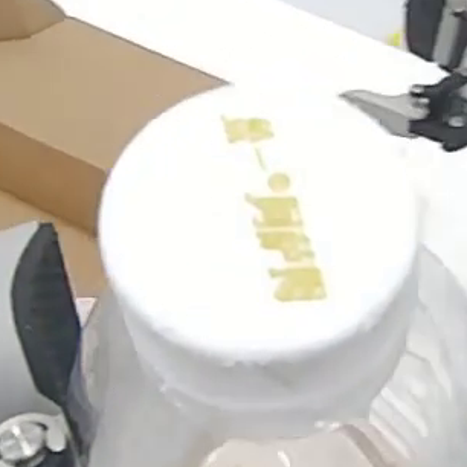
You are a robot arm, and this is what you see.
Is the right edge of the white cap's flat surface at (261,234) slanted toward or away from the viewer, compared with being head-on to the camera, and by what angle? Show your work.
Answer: Normal (right, down, forward): x=-0.05, y=-0.56, z=-0.83
Result: Toward by 1°
